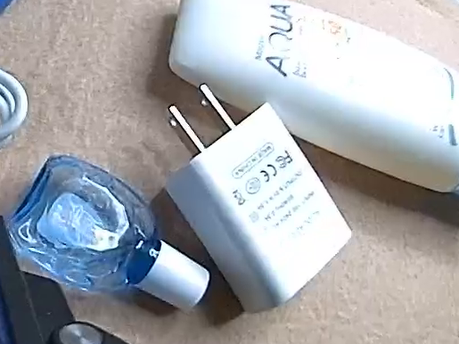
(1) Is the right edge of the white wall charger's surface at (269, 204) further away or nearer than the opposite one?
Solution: further away
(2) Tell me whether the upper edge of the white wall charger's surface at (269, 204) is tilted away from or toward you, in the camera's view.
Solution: away from me
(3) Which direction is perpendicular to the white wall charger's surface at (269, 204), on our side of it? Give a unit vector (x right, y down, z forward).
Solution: [0.39, -0.29, -0.87]
